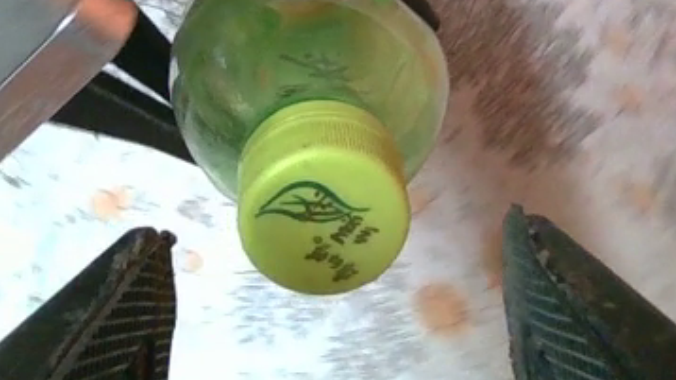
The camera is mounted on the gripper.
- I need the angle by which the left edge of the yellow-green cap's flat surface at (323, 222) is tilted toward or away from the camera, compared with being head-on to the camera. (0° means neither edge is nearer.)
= toward the camera by 6 degrees
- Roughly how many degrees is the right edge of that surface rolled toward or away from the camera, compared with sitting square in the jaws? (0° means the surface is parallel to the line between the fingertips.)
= away from the camera by 5 degrees
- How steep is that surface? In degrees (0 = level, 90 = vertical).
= 37 degrees
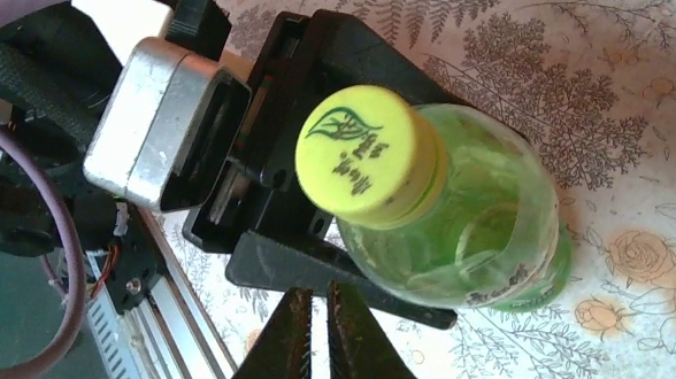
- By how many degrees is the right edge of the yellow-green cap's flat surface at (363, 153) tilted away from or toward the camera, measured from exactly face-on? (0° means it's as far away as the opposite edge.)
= toward the camera by 22 degrees
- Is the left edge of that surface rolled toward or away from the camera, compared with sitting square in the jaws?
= away from the camera
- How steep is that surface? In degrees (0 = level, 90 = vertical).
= 5 degrees
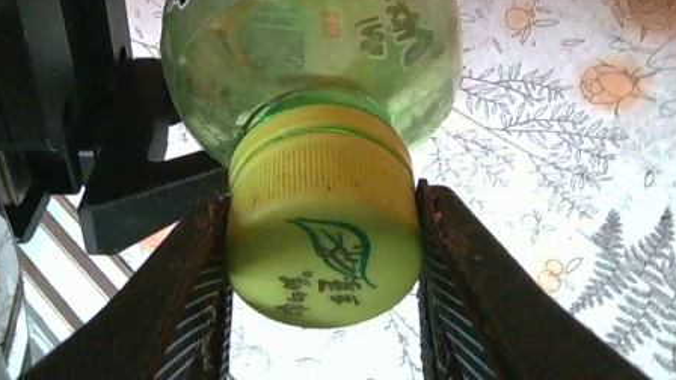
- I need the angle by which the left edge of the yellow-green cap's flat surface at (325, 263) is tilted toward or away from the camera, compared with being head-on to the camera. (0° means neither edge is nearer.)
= 0 degrees
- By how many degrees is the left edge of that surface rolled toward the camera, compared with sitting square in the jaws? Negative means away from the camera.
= -1
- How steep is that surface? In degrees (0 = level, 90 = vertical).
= 34 degrees
